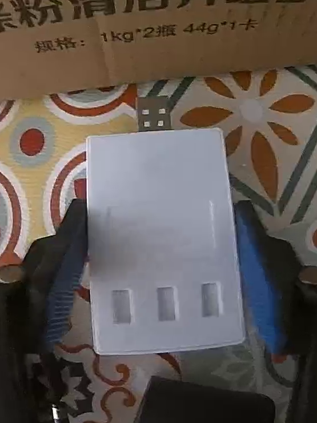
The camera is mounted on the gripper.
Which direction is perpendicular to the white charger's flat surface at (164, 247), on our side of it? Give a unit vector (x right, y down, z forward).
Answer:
x=0.00, y=-0.13, z=-0.99
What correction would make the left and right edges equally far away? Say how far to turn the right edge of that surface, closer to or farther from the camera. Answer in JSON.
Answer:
{"turn": "closer", "degrees": 1}
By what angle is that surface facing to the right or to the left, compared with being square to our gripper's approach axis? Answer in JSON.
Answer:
{"direction": "none", "degrees": 0}
